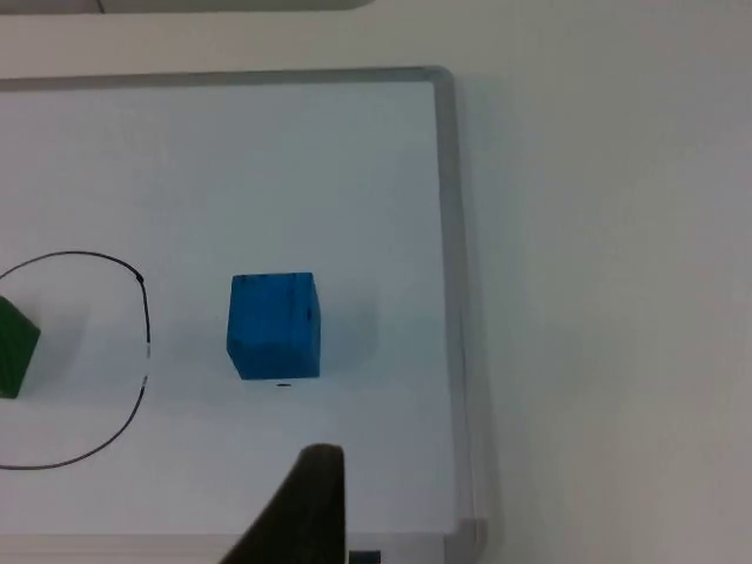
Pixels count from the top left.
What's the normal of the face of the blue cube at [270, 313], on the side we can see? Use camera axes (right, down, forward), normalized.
x=0.00, y=-0.50, z=-0.86
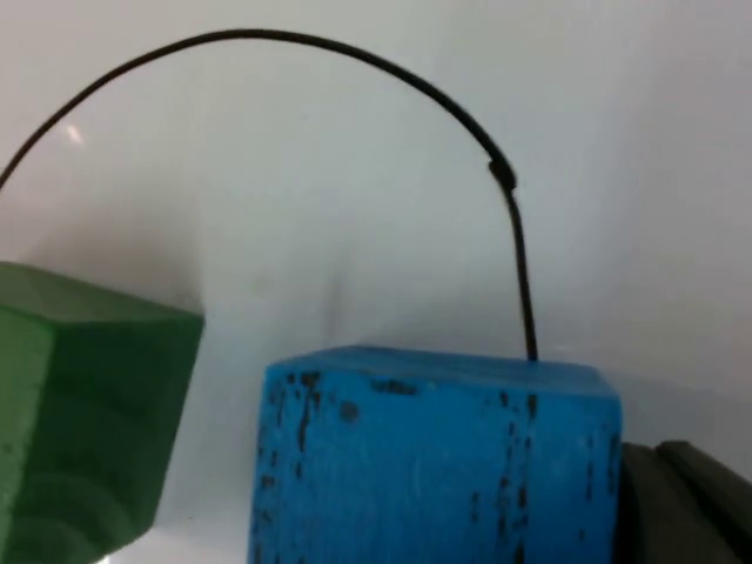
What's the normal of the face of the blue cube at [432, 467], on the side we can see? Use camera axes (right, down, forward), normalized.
x=-0.19, y=-0.12, z=-0.97
